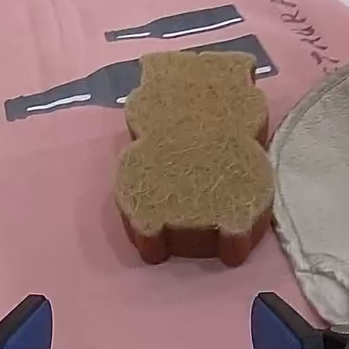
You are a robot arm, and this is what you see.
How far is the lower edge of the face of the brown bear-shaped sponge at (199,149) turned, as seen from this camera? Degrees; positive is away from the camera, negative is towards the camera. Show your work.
Normal (right, down, forward): [-0.04, -0.59, -0.81]
Result: -39
